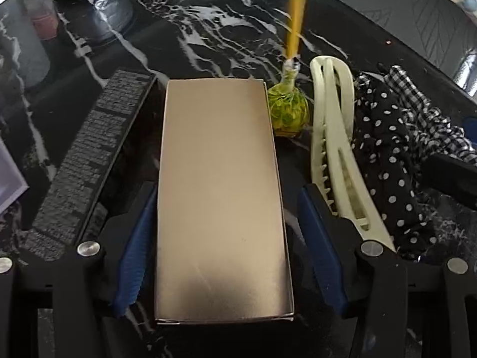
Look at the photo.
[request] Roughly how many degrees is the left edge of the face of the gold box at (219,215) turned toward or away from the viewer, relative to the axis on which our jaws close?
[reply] toward the viewer by 1 degree
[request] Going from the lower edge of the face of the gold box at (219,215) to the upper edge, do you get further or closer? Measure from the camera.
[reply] further
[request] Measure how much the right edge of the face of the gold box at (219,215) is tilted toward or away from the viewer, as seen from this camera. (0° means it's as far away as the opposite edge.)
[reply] away from the viewer by 1 degree
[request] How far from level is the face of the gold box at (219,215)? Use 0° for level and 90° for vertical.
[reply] 4 degrees
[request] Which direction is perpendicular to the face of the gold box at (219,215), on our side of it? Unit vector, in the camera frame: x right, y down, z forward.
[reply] [0.06, -0.34, -0.94]
